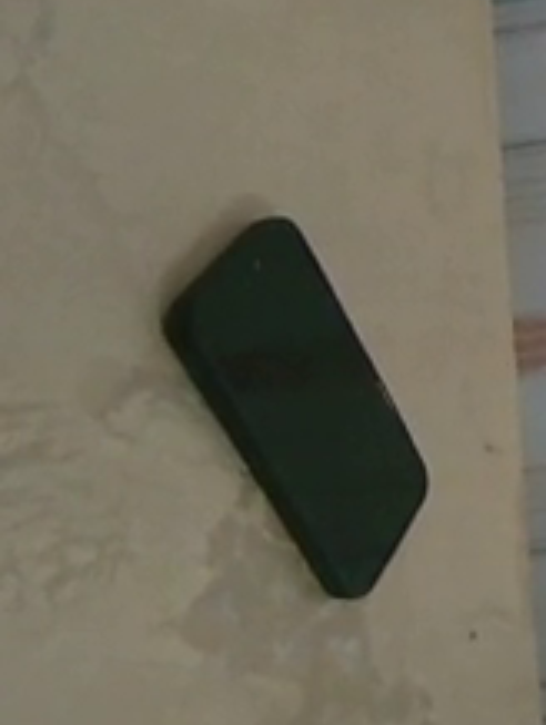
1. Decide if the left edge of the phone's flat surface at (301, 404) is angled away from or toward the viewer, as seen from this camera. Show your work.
Normal (right, down, forward): x=0.79, y=-0.09, z=-0.61
Result: Toward
